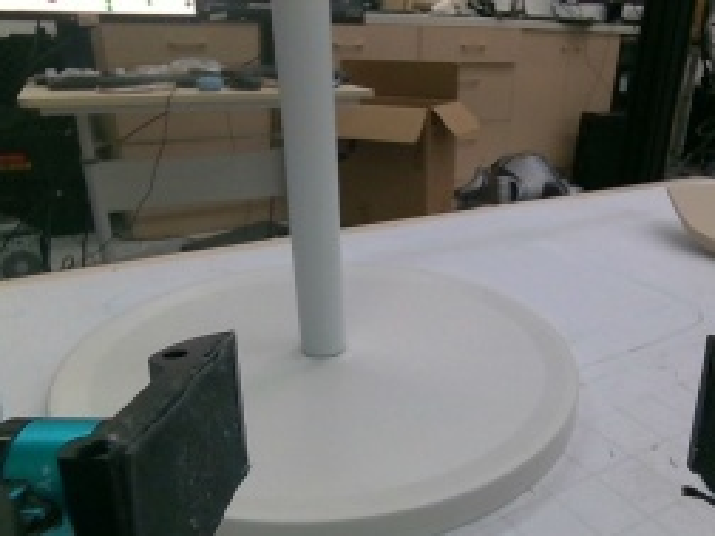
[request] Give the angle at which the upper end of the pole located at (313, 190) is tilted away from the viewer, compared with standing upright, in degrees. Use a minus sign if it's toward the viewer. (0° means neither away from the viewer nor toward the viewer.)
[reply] -2
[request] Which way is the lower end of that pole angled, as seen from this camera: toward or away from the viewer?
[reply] away
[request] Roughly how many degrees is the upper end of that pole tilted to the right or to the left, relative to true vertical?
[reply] left by 1°
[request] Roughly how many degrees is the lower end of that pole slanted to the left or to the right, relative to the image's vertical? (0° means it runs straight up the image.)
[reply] right by 4°
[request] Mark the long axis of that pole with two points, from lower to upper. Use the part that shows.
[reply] (325, 356) and (301, 1)
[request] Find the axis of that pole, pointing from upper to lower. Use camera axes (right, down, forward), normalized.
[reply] x=0.03, y=0.92, z=0.38
